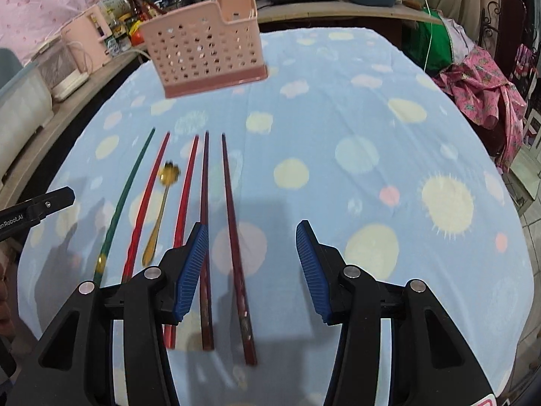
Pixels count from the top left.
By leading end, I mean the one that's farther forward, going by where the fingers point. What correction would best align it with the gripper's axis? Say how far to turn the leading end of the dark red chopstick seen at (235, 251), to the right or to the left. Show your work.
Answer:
Ends: upper (223, 133); lower (252, 365)
Axis, lower to upper (right, down, forward): (-0.19, -0.81, 0.55)
Fingers: (-0.08, -0.39, 0.92)
Result: Turn it 10° to the right.
